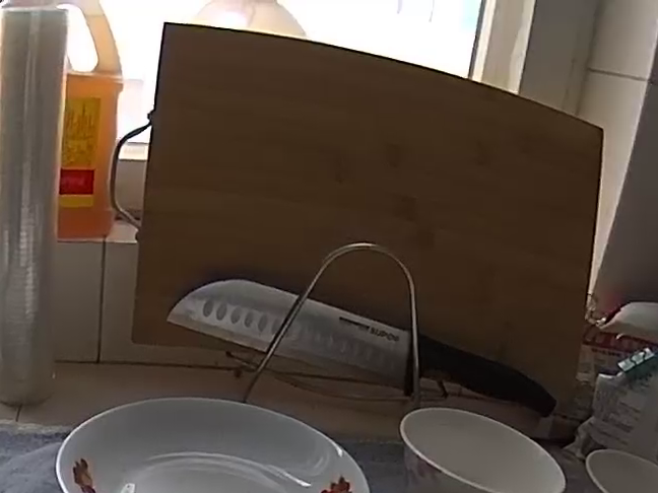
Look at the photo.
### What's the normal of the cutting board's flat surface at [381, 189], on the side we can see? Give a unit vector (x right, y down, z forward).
x=0.26, y=-0.08, z=-0.96

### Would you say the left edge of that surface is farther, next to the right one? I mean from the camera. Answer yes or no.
No.

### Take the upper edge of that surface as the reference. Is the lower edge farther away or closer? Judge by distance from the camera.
Closer.

